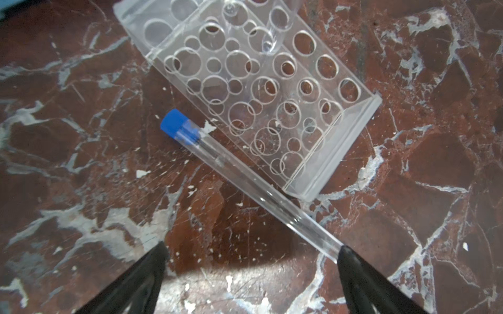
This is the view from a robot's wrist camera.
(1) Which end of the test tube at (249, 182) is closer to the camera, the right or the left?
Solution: the left end
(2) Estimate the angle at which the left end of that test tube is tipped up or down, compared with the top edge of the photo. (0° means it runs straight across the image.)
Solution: 38° up
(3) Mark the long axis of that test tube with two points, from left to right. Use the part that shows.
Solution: (165, 116) and (340, 254)
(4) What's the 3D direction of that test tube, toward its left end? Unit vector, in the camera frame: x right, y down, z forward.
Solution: x=-0.79, y=-0.60, z=-0.14
